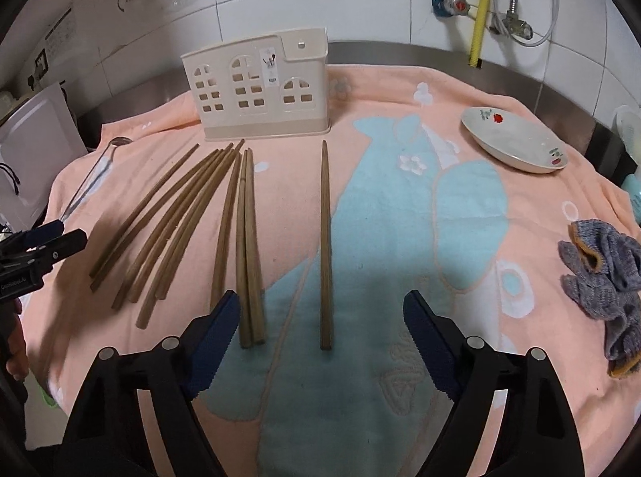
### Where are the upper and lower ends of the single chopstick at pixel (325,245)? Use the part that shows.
(324,140) and (326,350)

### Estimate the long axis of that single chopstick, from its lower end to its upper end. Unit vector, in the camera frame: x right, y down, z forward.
[0.01, -0.77, 0.64]

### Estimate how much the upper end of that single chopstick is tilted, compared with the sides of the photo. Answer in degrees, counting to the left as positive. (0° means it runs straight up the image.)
1

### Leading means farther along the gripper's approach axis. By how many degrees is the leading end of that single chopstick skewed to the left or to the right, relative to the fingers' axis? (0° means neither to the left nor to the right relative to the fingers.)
0°

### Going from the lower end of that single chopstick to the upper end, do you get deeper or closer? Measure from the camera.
deeper

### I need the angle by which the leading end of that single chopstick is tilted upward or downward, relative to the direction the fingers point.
33° upward

